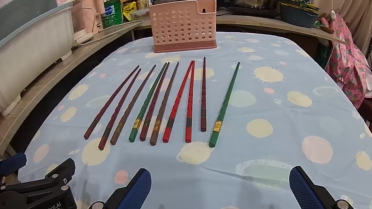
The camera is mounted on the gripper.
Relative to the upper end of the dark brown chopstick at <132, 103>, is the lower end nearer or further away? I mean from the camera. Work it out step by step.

Ends: lower <112, 144>; upper <155, 64>
Axis, upper to lower (right, down, forward): x=-0.12, y=0.61, z=-0.78
Result: nearer

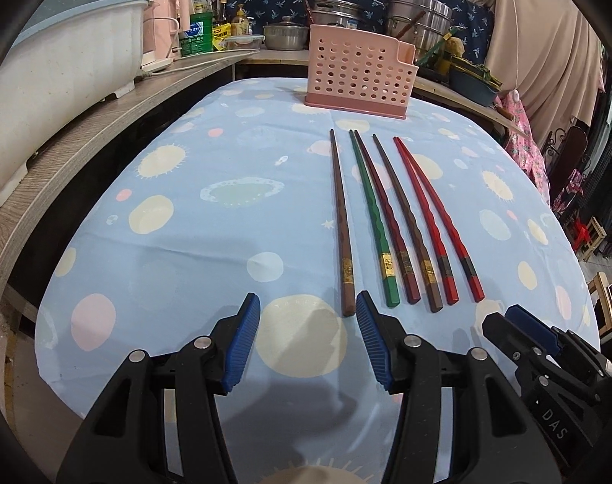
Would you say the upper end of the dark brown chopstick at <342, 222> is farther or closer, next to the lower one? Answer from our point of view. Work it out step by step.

Ends: upper <331, 129>; lower <349, 316>
Axis, lower to upper (right, down, forward): x=0.03, y=-0.79, z=0.62
Result: farther

